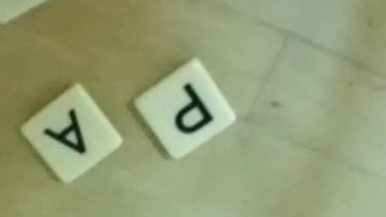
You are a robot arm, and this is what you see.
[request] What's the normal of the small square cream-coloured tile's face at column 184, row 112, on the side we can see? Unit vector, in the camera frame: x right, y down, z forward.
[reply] x=0.06, y=0.27, z=-0.96
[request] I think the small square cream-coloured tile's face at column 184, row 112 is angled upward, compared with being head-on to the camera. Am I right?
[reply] No
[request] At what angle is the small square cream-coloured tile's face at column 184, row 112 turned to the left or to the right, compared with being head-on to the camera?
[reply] Right by 3°
